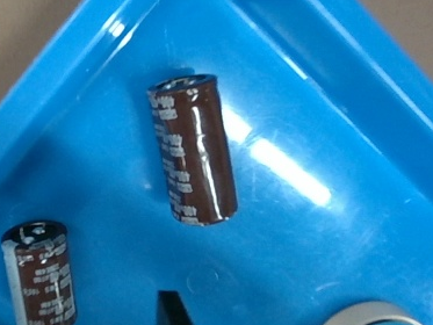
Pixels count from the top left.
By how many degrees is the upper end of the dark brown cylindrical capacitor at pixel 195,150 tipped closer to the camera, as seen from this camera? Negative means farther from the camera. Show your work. Ends: upper 180,77; lower 210,224
Axis, lower to upper (right, down, forward): x=-0.16, y=-0.91, z=-0.38
Result: 21
